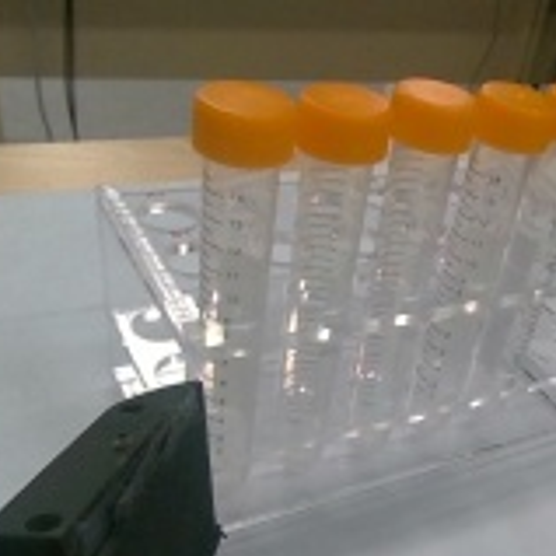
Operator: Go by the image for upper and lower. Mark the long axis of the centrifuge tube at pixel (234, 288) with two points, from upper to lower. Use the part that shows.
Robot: (244, 82) and (226, 481)
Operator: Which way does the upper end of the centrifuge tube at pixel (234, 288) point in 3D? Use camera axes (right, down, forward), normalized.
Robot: x=0.08, y=-0.87, z=-0.49
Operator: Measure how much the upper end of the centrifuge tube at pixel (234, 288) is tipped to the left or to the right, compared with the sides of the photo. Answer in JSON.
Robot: {"direction": "right", "degrees": 3}
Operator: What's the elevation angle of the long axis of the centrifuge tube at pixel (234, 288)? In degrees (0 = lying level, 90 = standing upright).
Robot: 88°
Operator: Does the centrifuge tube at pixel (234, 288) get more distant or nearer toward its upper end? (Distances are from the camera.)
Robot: nearer
